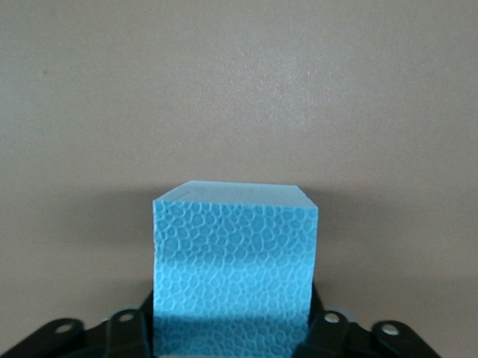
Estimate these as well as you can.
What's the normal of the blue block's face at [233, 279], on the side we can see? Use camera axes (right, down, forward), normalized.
(-0.03, 0.13, -0.99)
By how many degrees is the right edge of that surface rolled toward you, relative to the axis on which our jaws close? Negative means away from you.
-2
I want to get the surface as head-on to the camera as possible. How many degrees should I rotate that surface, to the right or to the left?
Turn it right by 3°
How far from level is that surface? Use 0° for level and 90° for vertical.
1°
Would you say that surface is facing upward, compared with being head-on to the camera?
No
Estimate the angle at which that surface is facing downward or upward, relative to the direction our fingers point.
Down by 1°
